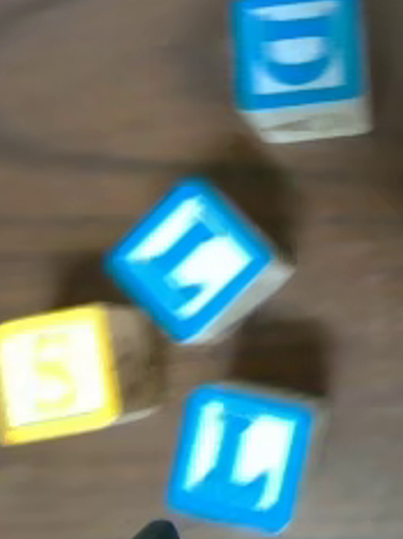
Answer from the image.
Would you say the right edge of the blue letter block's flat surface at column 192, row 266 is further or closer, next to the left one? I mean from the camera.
closer
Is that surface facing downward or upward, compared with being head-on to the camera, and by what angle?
7 degrees upward
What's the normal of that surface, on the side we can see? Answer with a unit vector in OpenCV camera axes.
[-0.31, -0.11, -0.95]
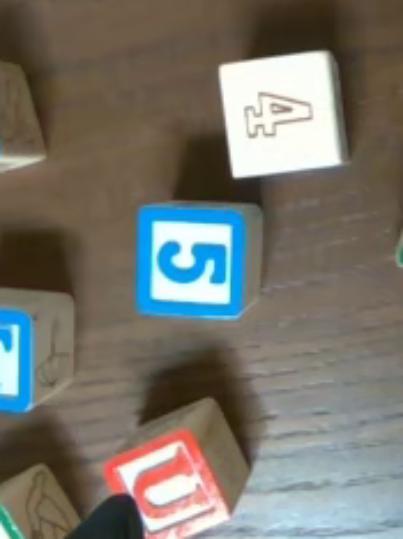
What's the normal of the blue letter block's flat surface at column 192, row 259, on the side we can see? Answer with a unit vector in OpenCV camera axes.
[-0.25, 0.15, -0.96]
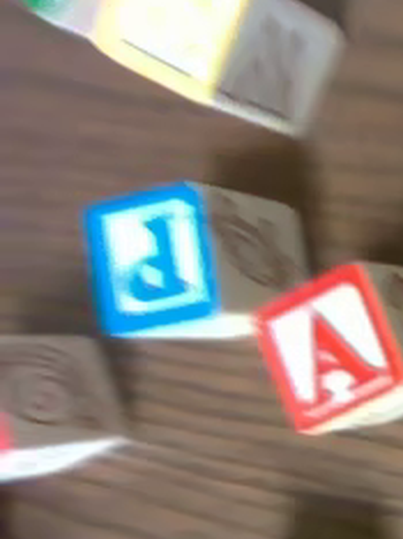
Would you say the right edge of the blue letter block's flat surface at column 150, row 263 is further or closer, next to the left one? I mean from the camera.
closer
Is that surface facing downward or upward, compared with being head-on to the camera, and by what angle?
5 degrees upward
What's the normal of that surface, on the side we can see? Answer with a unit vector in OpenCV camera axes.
[-0.70, -0.06, -0.71]
